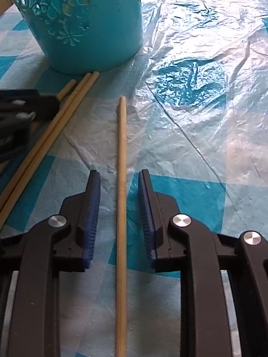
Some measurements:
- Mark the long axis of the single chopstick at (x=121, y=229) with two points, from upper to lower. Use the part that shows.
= (x=121, y=96) and (x=121, y=356)
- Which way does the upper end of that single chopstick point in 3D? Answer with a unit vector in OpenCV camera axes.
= x=-0.03, y=-0.92, z=0.40
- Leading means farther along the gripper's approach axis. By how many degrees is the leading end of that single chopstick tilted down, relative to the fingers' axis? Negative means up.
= -37
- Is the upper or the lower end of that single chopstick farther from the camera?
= The upper end.
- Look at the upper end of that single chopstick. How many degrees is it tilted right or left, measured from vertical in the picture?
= 0°.
